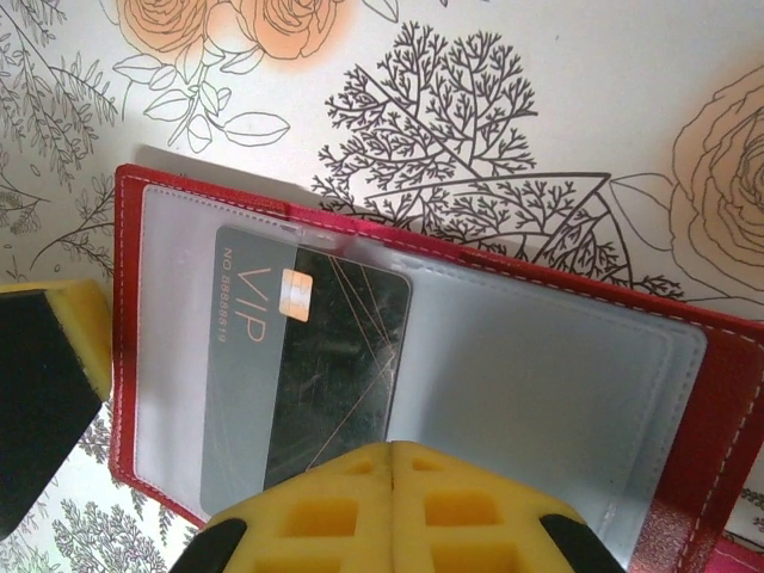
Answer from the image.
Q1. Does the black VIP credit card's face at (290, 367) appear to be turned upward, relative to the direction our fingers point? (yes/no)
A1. Yes

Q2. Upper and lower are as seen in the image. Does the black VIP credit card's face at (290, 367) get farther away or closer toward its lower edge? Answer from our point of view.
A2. Farther away

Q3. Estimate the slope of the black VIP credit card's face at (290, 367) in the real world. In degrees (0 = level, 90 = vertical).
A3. 0 degrees

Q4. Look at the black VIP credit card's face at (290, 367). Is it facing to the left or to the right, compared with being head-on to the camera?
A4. To the left

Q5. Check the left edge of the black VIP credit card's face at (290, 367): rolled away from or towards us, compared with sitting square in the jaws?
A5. Away from us

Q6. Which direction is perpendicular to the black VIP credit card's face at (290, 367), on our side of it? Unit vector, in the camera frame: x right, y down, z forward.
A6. [-0.44, 0.17, -0.88]

